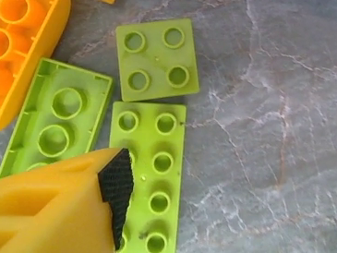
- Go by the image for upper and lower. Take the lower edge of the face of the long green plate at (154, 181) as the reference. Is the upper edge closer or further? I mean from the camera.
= closer
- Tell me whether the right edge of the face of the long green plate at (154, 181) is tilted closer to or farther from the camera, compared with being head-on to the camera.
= closer
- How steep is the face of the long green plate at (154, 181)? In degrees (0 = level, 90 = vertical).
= 2 degrees
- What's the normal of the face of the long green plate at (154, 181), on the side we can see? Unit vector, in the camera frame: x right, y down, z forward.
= [-0.11, 0.15, -0.98]
